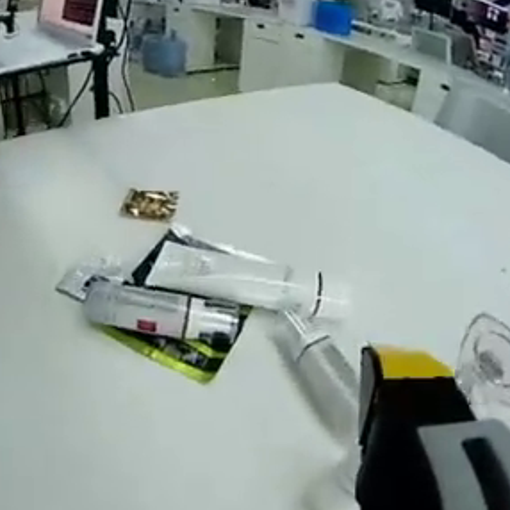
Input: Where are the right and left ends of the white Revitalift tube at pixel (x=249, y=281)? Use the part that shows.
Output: (x=346, y=300) and (x=151, y=259)
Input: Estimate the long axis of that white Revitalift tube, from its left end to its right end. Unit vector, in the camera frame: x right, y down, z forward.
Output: (0.98, 0.20, -0.05)
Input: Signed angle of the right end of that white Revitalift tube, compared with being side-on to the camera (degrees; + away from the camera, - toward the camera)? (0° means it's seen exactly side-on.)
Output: -3
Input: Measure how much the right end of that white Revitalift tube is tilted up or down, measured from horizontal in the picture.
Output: 12° down
